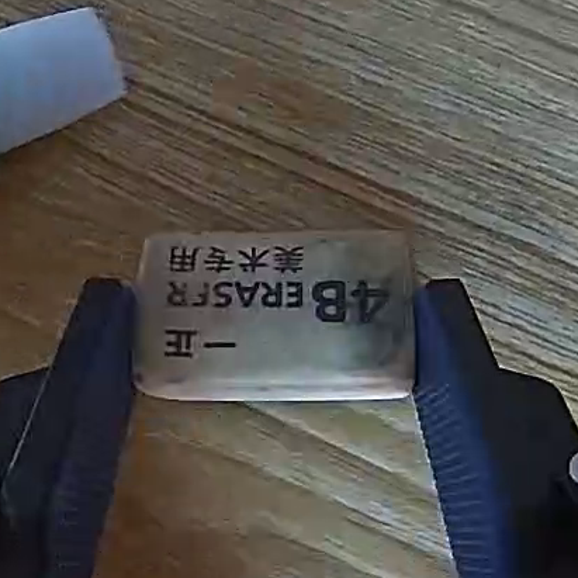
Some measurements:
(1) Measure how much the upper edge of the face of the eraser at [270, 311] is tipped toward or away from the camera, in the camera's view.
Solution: away by 19 degrees
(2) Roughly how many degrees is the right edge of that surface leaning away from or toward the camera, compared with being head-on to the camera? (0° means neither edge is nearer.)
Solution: toward by 2 degrees
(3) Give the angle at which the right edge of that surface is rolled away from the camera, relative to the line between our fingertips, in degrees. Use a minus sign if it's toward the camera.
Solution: -2
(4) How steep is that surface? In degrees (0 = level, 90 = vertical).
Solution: 4 degrees
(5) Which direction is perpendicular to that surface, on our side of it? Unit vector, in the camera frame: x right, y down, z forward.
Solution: x=-0.01, y=-0.36, z=-0.93
